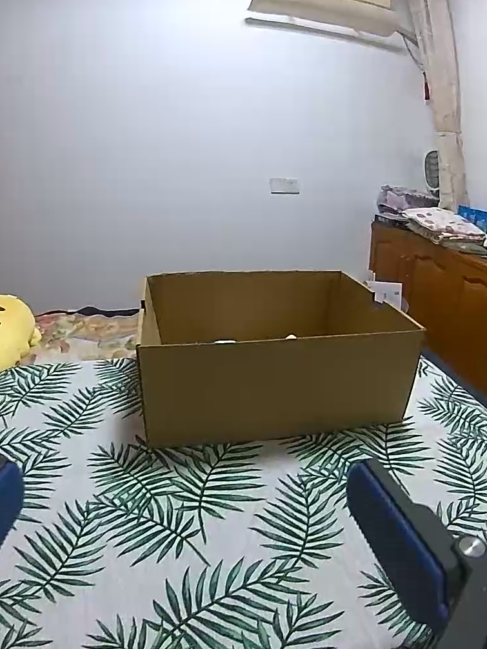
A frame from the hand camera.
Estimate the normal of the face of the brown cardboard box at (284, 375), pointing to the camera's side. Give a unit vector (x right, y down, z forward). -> [0.20, 0.42, -0.89]
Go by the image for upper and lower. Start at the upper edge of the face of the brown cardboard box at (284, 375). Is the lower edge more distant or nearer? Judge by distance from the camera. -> More distant
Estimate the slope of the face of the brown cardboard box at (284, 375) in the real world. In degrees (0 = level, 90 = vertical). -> 87°
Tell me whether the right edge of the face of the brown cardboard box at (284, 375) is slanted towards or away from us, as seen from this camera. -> Away
